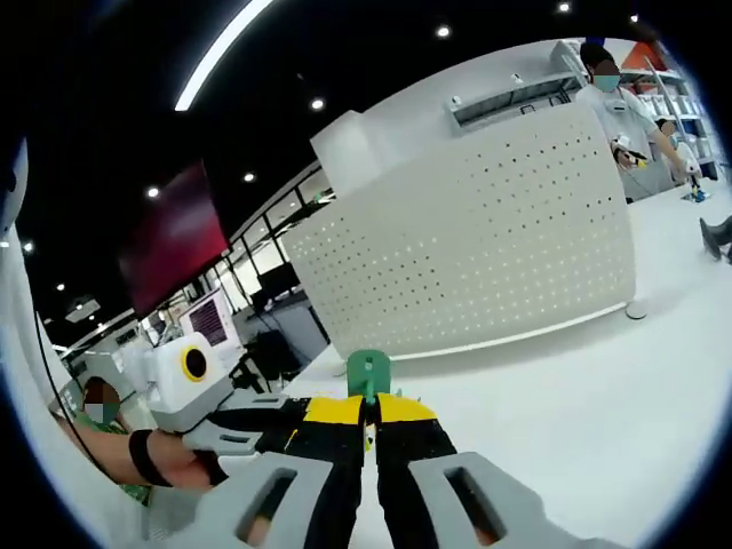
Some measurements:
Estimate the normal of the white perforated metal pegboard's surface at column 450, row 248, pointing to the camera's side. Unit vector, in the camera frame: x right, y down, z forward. (-0.45, 0.34, -0.82)
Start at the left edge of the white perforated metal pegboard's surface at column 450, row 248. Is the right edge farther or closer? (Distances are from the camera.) Closer
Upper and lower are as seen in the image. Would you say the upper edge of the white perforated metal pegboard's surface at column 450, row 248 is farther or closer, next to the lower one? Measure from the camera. Closer
